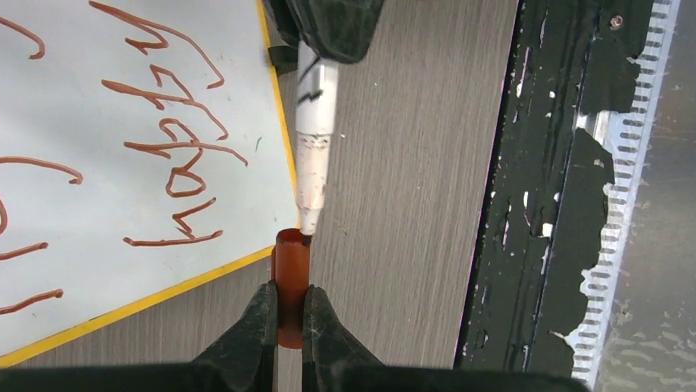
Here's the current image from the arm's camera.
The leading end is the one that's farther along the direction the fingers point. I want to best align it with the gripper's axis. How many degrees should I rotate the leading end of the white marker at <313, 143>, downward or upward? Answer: turn it 70° downward
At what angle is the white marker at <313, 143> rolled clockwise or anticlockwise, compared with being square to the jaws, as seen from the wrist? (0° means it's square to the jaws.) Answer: 2° clockwise
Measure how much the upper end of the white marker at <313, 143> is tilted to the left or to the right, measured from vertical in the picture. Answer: 3° to the right
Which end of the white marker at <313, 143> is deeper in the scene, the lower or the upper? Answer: the lower end
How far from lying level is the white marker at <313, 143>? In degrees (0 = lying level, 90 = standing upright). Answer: 23°
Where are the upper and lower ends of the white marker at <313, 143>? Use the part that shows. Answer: <318, 42> and <308, 236>
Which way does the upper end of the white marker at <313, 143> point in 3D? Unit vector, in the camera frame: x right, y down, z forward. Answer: x=0.09, y=-0.91, z=-0.40
